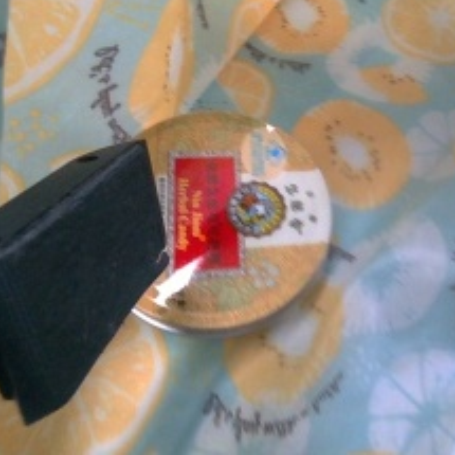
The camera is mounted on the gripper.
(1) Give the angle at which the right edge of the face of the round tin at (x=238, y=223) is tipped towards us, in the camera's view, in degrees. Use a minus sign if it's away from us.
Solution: 0
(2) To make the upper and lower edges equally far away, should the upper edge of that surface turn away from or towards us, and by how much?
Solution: turn it 21° towards us
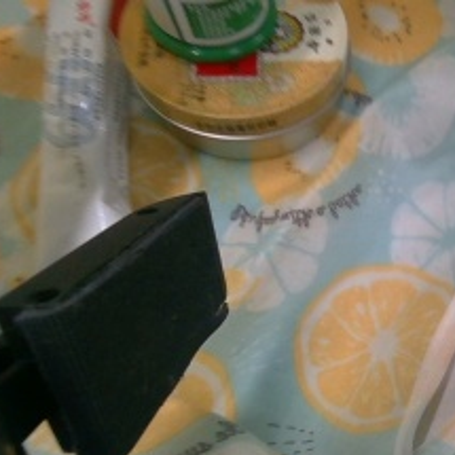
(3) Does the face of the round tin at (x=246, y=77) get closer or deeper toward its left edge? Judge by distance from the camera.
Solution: deeper
